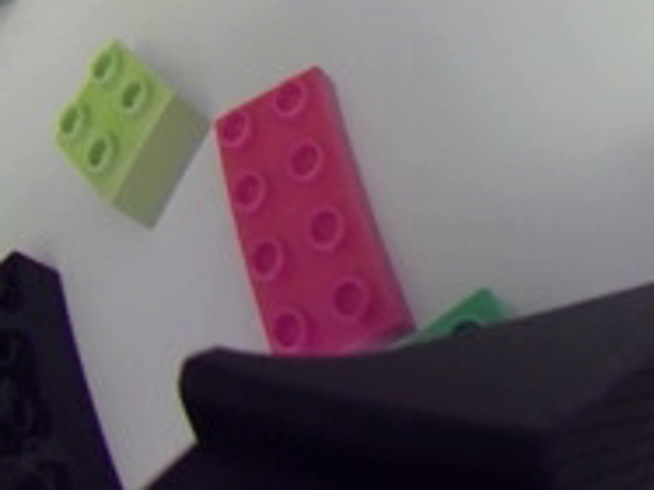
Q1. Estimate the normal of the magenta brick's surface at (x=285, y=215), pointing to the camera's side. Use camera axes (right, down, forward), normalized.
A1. x=-0.41, y=-0.31, z=-0.86

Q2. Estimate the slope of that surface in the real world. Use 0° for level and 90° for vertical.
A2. 3°.

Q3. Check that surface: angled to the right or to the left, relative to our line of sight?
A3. Left.

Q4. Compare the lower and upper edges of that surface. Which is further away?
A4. Upper.

